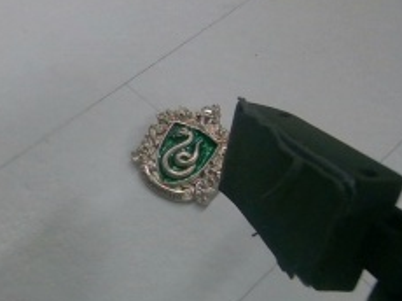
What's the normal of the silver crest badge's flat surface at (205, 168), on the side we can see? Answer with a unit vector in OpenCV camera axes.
(0.10, -0.19, -0.98)
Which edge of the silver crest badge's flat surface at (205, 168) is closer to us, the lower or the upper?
The lower edge.
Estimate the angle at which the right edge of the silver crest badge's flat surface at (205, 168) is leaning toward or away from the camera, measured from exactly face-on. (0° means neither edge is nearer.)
Away from the camera by 6 deg.
